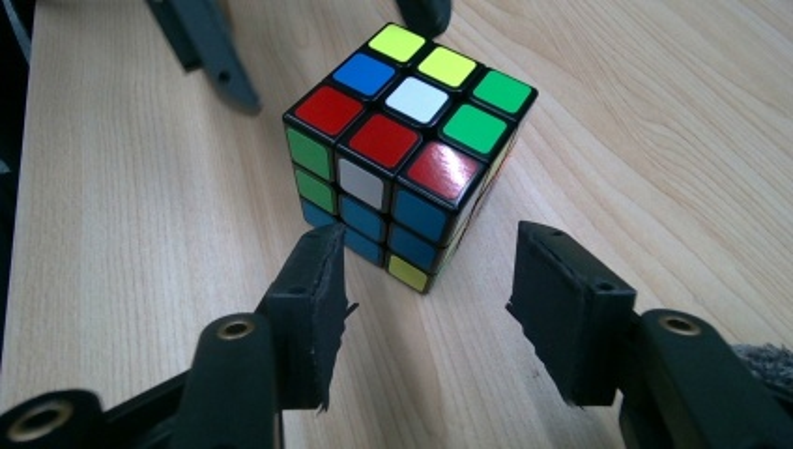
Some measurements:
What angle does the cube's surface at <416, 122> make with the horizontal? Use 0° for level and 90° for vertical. 2°
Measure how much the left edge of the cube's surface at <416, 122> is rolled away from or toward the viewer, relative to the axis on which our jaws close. toward by 3°
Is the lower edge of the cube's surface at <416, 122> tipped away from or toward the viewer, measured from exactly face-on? toward
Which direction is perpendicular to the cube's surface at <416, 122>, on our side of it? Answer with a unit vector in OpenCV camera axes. [0.06, -0.48, -0.88]
